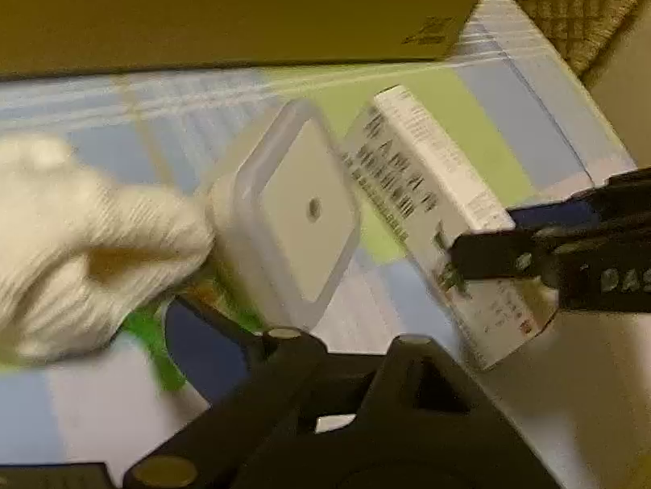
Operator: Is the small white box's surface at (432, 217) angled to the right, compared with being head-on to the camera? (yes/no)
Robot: no
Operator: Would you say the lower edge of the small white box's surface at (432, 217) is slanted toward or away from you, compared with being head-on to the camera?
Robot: away from me
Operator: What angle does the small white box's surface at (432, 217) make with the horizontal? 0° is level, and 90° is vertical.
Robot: 88°
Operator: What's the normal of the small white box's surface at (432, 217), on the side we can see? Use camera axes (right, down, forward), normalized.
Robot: [-0.71, 0.35, -0.61]
